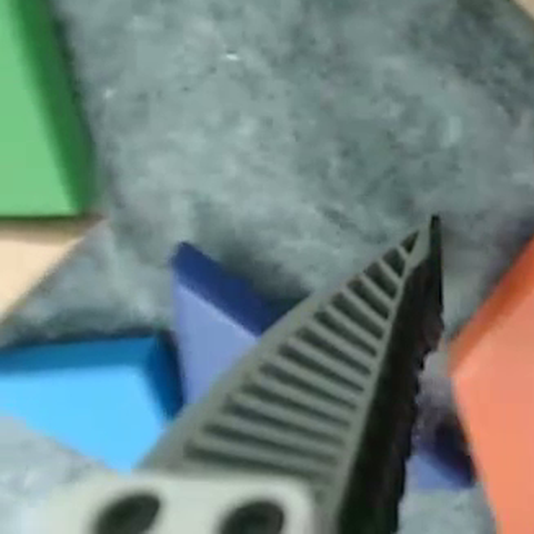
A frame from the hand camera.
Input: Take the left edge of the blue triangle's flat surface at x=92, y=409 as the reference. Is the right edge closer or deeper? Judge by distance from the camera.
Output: Closer.
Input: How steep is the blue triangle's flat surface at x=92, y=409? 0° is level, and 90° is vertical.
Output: 2°.
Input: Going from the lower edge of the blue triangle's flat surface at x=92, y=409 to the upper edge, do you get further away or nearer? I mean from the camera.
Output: Nearer.
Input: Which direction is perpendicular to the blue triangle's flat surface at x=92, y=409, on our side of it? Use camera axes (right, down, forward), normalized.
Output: x=-0.26, y=0.60, z=-0.76
